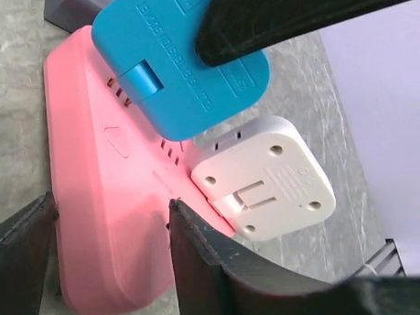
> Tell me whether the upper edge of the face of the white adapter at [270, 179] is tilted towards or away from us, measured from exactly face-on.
Towards
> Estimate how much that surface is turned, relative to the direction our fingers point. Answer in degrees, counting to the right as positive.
-17
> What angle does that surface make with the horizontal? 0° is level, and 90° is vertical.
82 deg
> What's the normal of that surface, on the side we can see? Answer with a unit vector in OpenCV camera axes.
x=-0.13, y=0.60, z=-0.79
